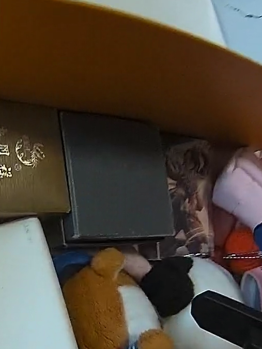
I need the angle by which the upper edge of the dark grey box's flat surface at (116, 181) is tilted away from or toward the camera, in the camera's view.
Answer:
away from the camera by 18 degrees
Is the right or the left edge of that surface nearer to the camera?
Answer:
the left edge
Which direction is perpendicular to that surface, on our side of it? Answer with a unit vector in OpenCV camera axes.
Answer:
x=0.64, y=-0.26, z=-0.73
